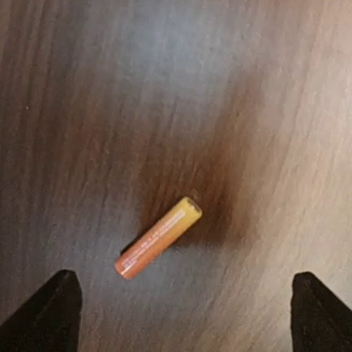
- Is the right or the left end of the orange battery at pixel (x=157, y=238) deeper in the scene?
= Left.
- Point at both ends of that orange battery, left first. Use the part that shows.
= (x=118, y=272) and (x=196, y=204)
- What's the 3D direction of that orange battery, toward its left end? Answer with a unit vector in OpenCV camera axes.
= [-0.71, 0.68, 0.20]
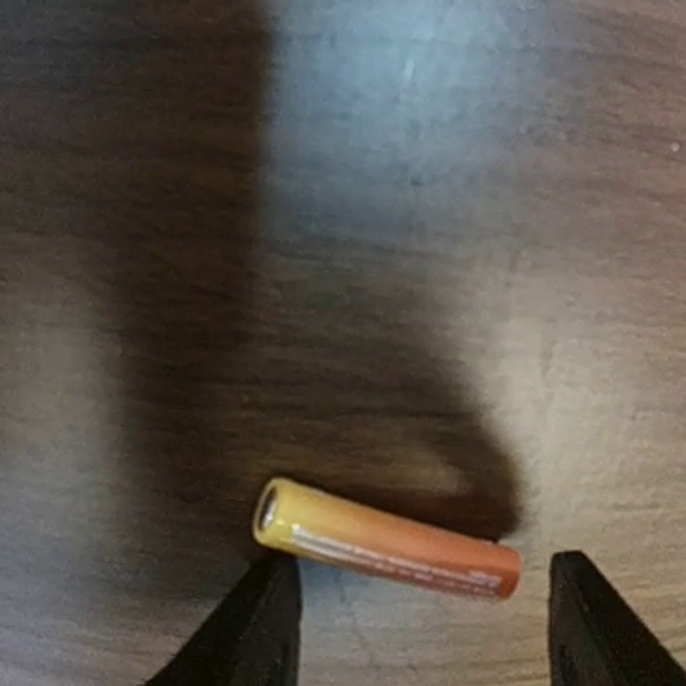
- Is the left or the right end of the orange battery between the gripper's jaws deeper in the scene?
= Right.
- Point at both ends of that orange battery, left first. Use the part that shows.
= (x=257, y=505) and (x=518, y=579)
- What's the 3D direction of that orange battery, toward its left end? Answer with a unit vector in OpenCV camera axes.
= [-0.92, -0.36, -0.13]
